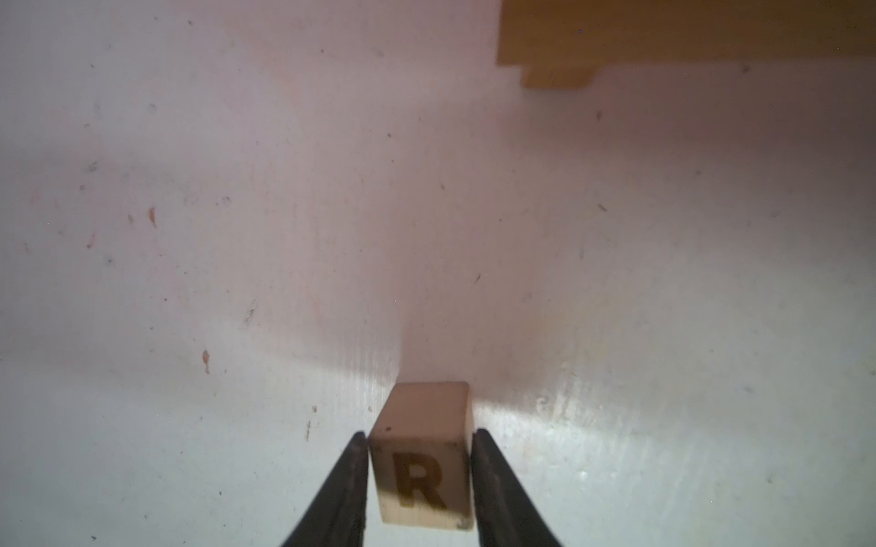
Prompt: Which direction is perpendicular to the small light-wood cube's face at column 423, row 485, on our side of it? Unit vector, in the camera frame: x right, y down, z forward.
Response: x=-0.12, y=0.15, z=-0.98

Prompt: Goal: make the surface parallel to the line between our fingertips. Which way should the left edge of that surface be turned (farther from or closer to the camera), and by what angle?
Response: turn it closer to the camera by 9 deg

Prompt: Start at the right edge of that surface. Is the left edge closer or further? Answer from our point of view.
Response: further

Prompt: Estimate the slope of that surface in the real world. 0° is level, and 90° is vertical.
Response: 4 deg

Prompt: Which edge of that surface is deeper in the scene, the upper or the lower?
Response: lower

